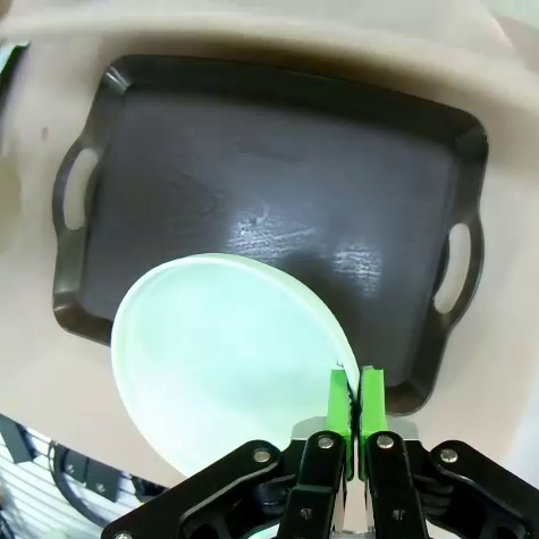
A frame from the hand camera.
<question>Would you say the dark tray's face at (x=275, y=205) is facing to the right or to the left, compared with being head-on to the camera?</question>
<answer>Left.</answer>
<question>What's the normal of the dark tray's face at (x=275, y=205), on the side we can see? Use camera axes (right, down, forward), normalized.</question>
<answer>x=-0.15, y=0.06, z=-0.99</answer>
